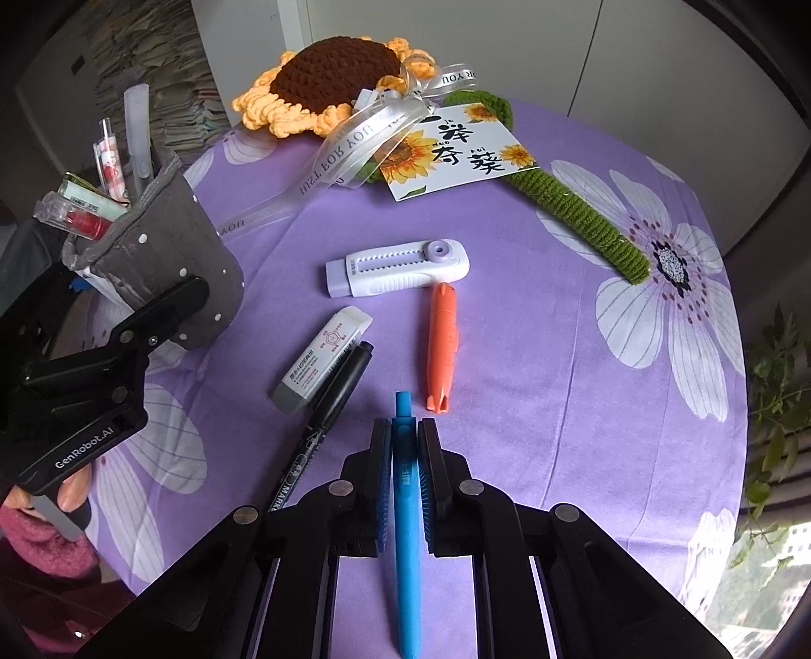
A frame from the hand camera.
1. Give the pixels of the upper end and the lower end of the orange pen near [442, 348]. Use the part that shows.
[445, 282] and [437, 413]
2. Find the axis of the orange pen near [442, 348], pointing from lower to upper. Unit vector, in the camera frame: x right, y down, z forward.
[0.09, -0.93, 0.35]
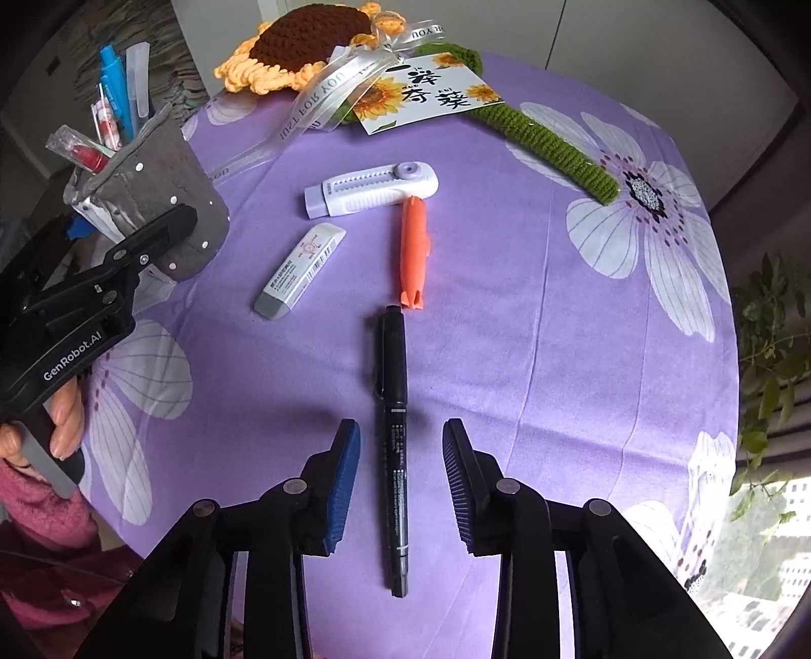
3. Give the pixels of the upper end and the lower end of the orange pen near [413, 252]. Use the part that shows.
[415, 196] and [411, 309]
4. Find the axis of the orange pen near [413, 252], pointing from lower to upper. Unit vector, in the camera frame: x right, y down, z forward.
[0.04, -0.97, 0.26]
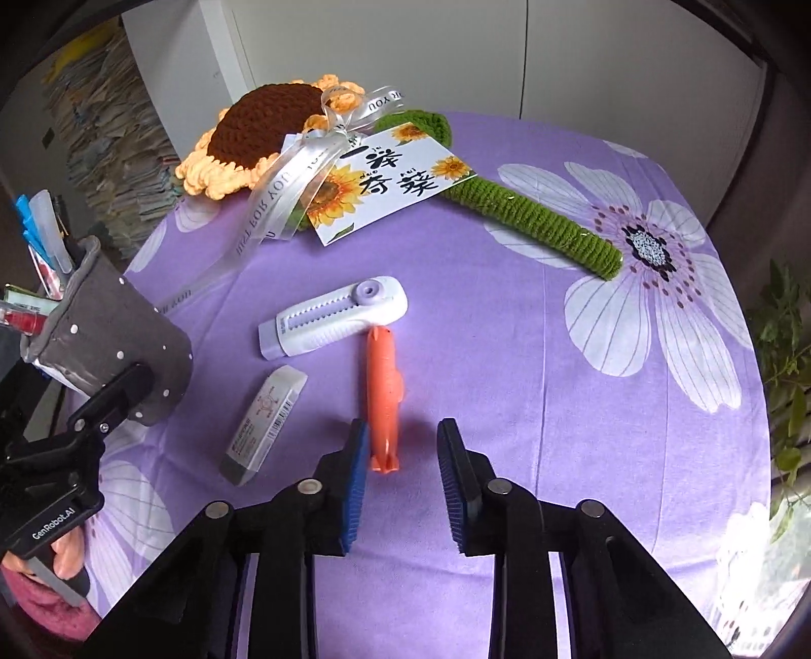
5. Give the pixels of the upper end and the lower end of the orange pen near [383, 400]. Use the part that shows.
[381, 326] and [385, 473]
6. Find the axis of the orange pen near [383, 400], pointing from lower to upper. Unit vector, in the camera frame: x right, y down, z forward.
[-0.05, -0.88, 0.47]
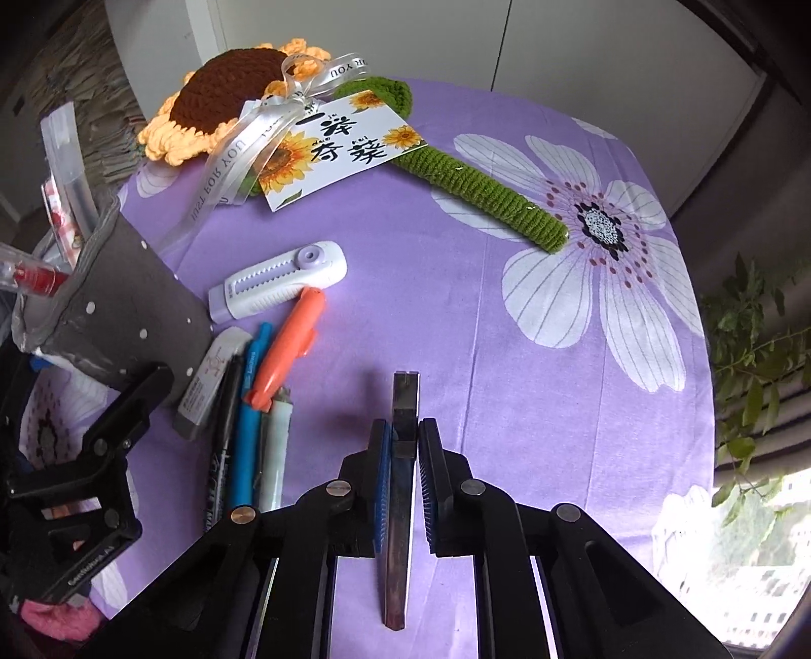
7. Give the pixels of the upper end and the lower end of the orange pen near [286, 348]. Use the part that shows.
[321, 290] and [253, 408]
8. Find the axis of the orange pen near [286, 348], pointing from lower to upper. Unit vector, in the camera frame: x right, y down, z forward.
[0.36, -0.81, 0.47]
